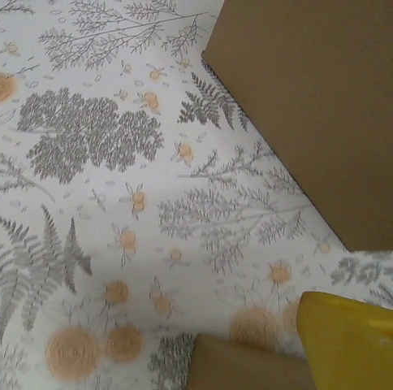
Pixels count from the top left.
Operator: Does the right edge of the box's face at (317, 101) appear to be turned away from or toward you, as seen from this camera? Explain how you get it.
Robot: Normal (right, down, forward): (-0.79, 0.53, -0.29)
Result: toward
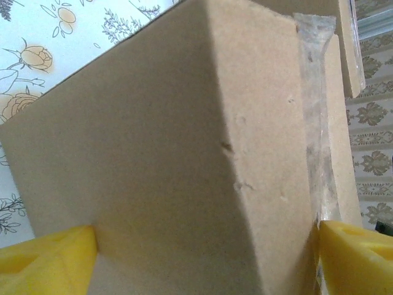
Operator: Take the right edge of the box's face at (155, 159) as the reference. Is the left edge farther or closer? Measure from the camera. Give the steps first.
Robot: Normal (right, down, forward): (-0.57, 0.25, -0.78)
Result: farther
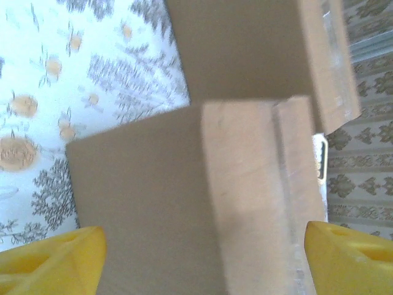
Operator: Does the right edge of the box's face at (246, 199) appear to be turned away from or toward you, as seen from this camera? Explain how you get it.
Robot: Normal (right, down, forward): (0.69, -0.09, -0.72)
Result: away
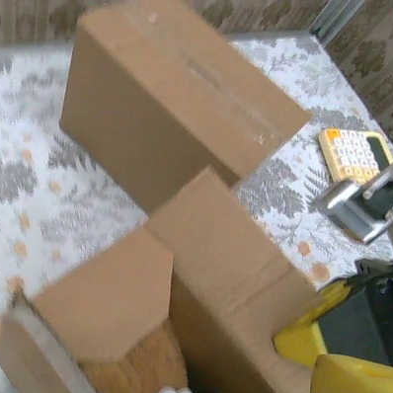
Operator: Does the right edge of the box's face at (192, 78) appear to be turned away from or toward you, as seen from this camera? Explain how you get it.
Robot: Normal (right, down, forward): (0.39, -0.47, -0.79)
Result: away
